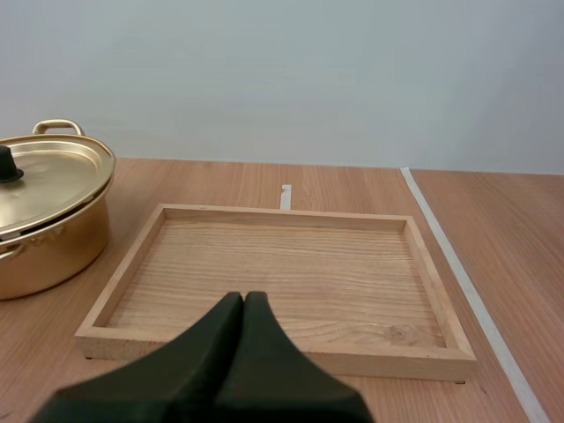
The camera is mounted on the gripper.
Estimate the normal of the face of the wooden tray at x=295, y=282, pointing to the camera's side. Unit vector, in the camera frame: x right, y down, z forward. x=0.02, y=-0.82, z=-0.57
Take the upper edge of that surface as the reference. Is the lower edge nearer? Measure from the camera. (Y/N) Y
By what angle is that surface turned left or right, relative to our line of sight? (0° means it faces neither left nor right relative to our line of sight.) 4 degrees right
